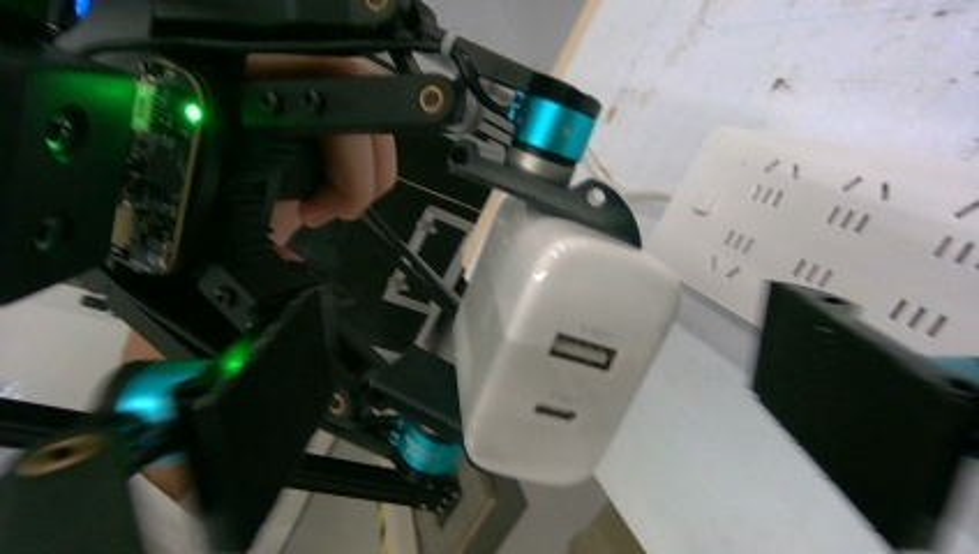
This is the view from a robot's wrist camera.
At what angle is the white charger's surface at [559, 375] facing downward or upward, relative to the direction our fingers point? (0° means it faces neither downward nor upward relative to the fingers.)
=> 1° down
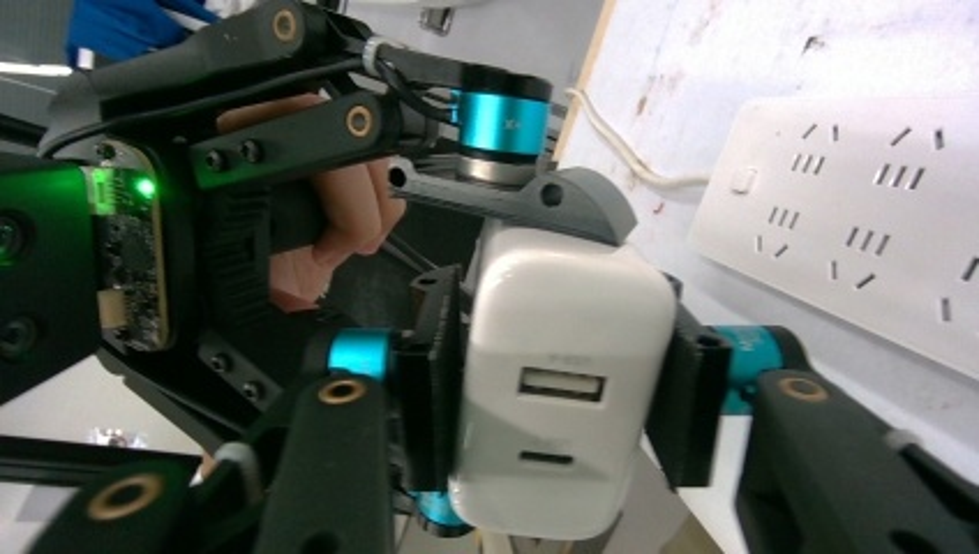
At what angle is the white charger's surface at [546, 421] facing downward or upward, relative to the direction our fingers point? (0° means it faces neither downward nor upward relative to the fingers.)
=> 2° down
